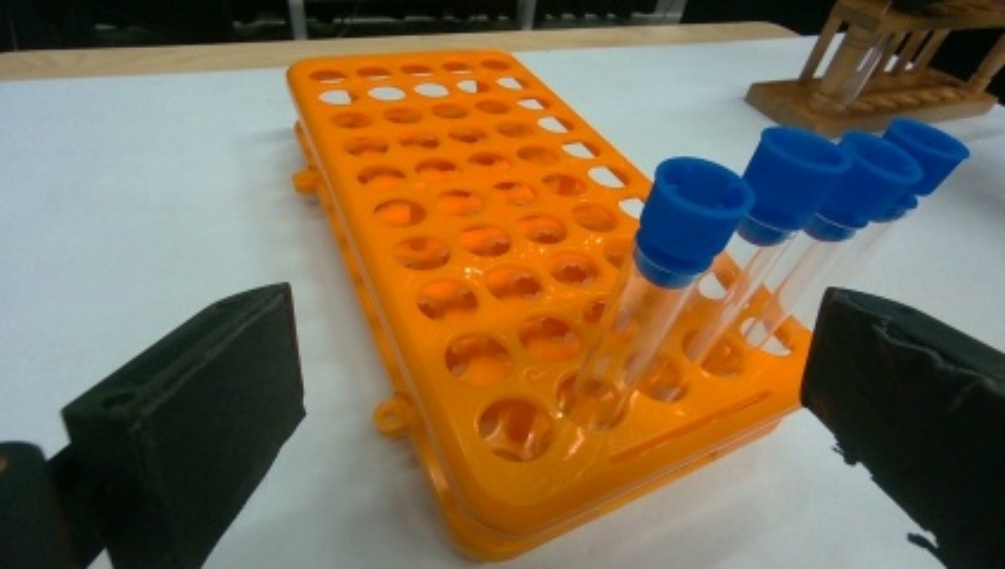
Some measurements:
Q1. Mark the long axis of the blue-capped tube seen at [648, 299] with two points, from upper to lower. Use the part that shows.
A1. [712, 163] and [587, 428]

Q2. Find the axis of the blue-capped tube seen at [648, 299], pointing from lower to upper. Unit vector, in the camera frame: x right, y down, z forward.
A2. [0.07, -0.64, -0.77]

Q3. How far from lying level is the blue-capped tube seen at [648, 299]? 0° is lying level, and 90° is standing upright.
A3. 84 degrees

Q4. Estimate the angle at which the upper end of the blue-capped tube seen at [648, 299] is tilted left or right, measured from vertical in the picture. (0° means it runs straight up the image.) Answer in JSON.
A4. {"direction": "right", "degrees": 25}

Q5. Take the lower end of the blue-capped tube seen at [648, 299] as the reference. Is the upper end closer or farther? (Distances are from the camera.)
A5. closer

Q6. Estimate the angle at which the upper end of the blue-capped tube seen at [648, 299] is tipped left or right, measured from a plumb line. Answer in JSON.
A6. {"direction": "none", "degrees": 0}

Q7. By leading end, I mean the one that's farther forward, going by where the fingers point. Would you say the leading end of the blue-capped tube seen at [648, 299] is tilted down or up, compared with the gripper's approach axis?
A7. down

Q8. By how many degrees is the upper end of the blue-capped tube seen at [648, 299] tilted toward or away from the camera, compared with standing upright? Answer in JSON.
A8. {"direction": "toward", "degrees": 6}

